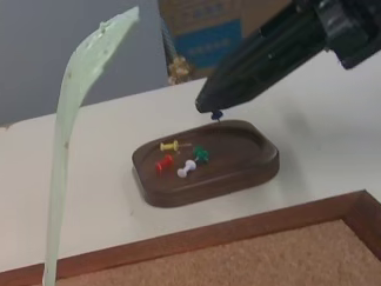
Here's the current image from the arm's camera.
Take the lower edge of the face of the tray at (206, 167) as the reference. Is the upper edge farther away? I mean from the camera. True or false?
True.

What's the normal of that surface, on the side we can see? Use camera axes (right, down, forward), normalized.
x=-0.16, y=-0.89, z=-0.42

